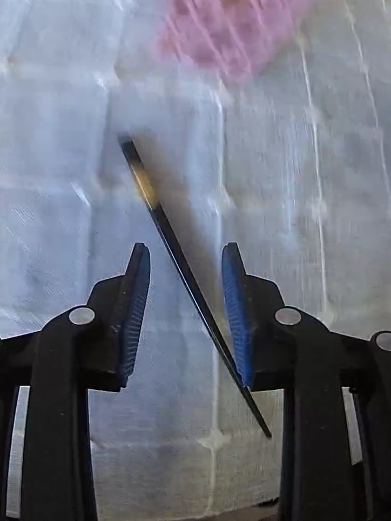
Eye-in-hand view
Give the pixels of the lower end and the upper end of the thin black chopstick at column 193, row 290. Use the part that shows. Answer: column 269, row 438 and column 123, row 135
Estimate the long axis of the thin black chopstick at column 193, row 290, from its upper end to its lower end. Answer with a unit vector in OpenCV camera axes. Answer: x=0.42, y=0.90, z=0.07
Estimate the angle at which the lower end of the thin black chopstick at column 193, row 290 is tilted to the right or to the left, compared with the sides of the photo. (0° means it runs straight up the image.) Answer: 26° to the right
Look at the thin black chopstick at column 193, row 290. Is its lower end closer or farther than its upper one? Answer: farther
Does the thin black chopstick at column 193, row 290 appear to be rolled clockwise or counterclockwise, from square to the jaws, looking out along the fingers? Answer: counterclockwise
